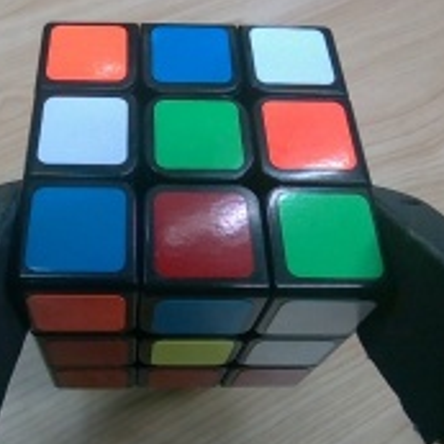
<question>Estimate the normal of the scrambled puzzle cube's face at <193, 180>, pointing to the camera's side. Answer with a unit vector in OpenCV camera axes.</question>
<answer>[0.15, -0.44, -0.88]</answer>
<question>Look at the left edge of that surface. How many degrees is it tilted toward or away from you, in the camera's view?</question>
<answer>toward me by 7 degrees</answer>
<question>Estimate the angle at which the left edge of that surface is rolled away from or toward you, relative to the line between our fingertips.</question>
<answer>toward me by 1 degree</answer>
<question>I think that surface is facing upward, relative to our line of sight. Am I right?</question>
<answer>yes</answer>
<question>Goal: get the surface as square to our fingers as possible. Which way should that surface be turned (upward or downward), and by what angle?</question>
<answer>turn it downward by 45 degrees</answer>
